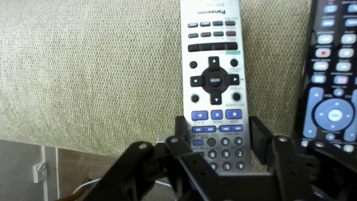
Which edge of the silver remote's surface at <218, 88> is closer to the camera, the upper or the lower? The lower edge
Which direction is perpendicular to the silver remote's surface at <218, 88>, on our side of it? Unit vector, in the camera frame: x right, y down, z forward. (-0.07, -0.11, -0.99)
